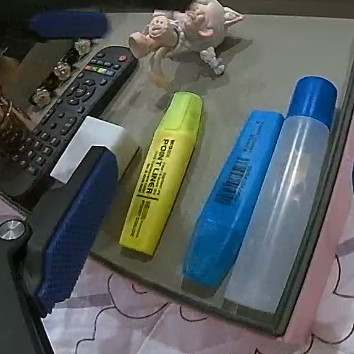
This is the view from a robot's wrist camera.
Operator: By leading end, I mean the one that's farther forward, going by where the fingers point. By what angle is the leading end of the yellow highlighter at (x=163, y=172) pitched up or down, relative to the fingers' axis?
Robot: Up by 39°
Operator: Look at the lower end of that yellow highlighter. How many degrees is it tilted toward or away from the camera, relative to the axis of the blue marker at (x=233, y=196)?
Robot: Away by 3°
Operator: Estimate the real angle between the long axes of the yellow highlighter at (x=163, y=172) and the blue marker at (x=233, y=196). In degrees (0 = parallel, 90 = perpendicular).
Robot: 7°
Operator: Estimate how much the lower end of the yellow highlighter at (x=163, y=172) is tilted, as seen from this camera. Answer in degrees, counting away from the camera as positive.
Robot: -15
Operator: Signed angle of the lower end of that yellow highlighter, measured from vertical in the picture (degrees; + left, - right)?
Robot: 21
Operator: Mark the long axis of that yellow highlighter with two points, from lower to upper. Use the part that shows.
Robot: (x=134, y=250) and (x=193, y=93)
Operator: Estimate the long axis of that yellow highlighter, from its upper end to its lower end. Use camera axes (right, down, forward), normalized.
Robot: x=-0.33, y=0.91, z=-0.25
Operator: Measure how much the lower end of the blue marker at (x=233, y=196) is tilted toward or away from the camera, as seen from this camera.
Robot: Toward by 20°
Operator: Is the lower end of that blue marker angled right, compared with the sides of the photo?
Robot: No
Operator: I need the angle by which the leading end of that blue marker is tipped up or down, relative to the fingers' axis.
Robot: Up by 34°
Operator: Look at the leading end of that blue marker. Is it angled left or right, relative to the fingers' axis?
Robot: Right
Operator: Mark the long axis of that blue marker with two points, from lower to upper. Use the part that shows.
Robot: (x=197, y=282) and (x=268, y=109)
